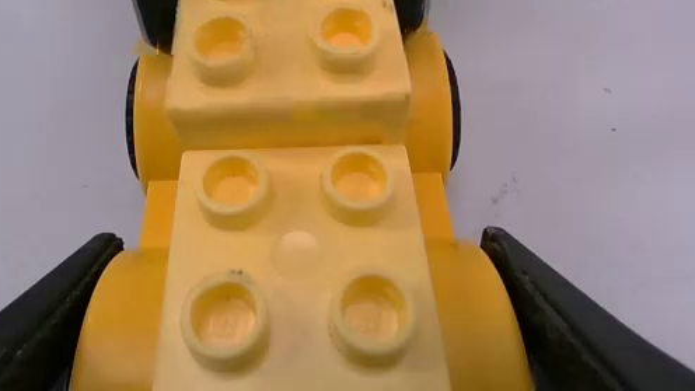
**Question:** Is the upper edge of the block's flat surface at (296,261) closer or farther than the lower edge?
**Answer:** farther

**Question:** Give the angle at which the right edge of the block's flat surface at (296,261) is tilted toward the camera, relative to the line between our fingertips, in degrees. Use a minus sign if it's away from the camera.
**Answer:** 1

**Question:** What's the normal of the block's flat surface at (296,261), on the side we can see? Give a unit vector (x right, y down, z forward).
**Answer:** (0.04, -0.50, -0.87)

